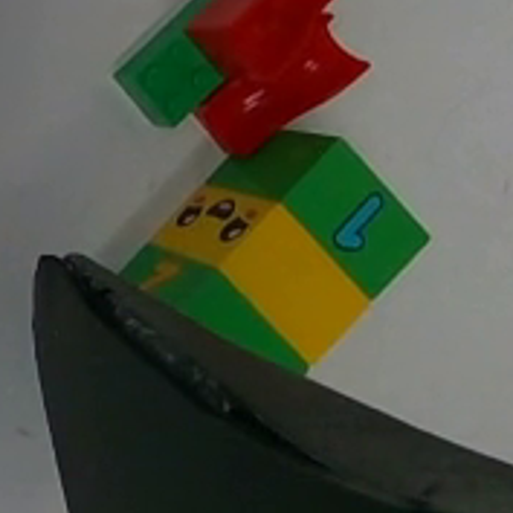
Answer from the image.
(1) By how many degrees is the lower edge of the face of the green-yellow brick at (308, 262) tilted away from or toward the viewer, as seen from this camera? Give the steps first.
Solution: Normal (right, down, forward): x=0.51, y=0.17, z=-0.85
Result: away from the viewer by 12 degrees
